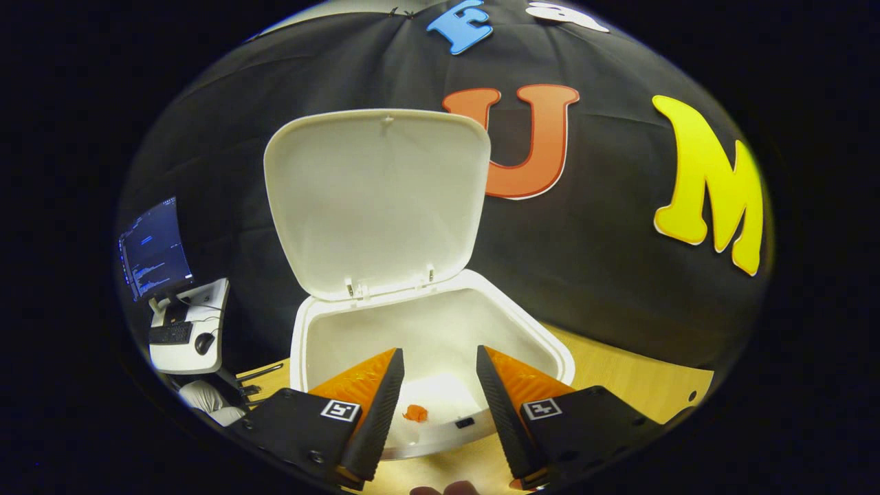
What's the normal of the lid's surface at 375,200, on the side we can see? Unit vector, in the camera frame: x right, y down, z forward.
(0.43, 0.52, -0.74)
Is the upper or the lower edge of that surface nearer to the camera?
The upper edge
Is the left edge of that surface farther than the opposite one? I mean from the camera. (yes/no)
No
